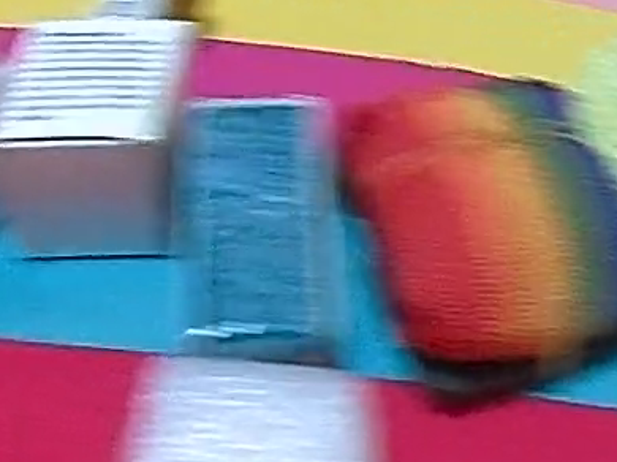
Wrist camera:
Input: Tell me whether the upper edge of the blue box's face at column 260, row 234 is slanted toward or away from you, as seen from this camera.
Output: Away.
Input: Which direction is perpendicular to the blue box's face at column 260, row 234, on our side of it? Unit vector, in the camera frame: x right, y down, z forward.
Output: [-0.03, -0.66, -0.75]
